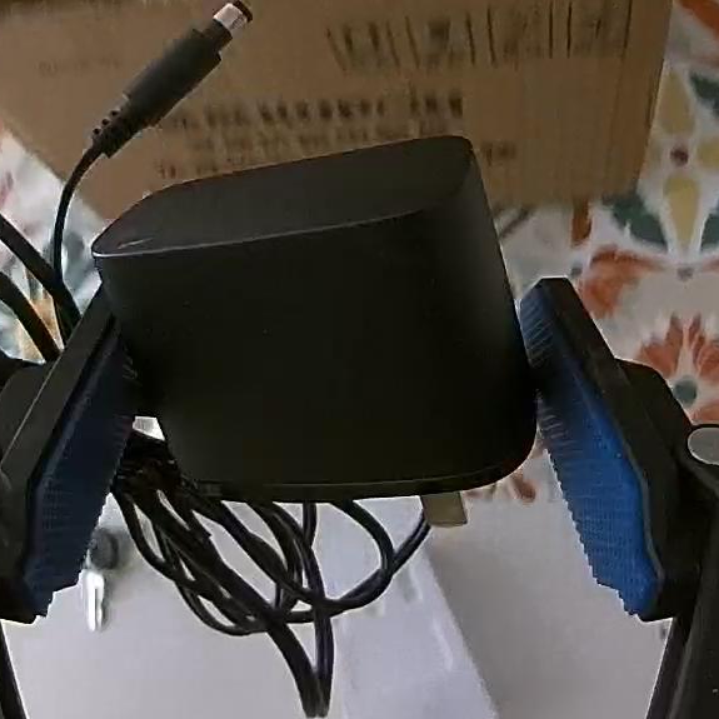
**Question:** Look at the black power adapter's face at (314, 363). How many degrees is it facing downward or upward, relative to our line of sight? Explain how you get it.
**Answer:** Normal (right, down, forward): (-0.19, 0.47, -0.86)
Result: Downward by 29°.

